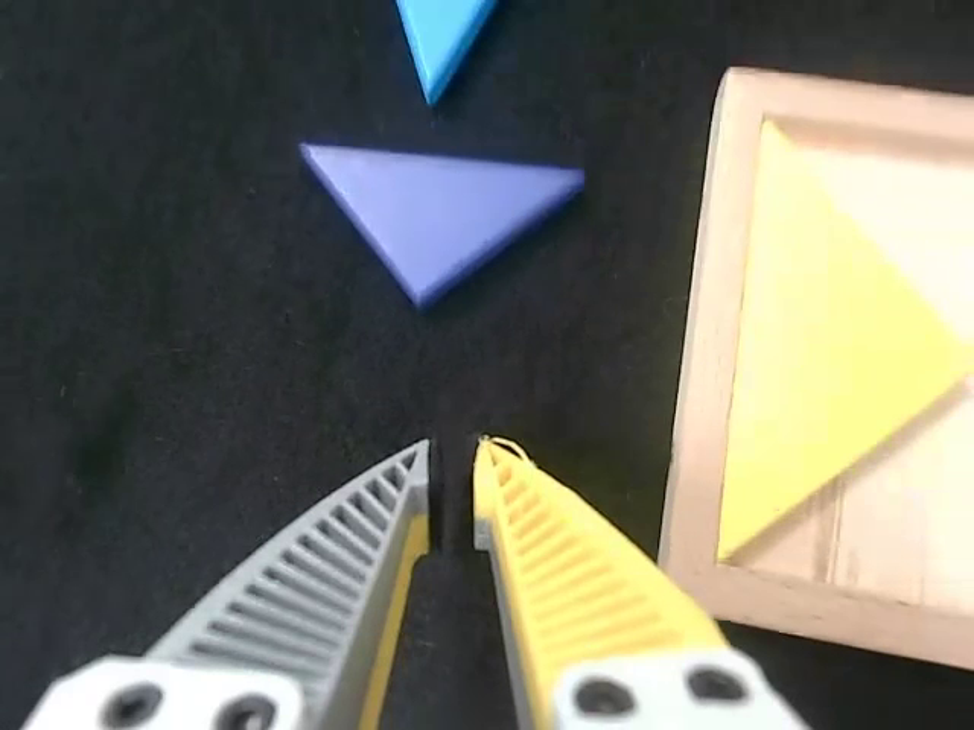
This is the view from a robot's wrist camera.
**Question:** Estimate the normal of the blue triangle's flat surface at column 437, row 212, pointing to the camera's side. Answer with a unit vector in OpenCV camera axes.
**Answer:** x=-0.03, y=-0.18, z=-0.98

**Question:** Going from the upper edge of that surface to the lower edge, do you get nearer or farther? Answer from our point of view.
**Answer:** nearer

